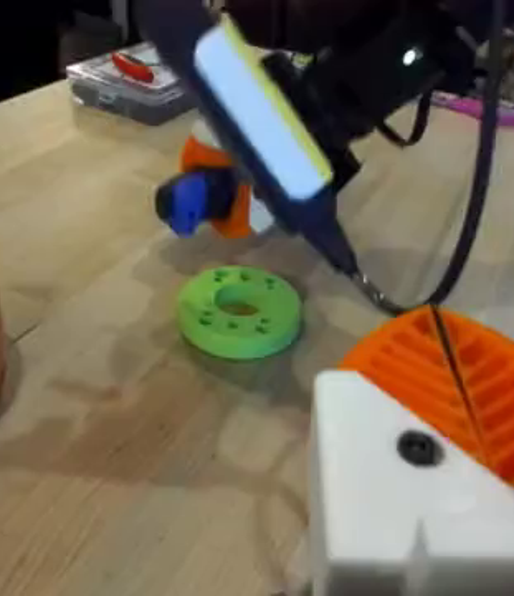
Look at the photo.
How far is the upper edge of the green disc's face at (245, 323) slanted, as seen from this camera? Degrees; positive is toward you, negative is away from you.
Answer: -49
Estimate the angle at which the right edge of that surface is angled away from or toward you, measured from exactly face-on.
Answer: 5 degrees away from me
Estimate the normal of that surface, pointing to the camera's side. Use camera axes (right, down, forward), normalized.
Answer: [0.07, -0.79, -0.61]
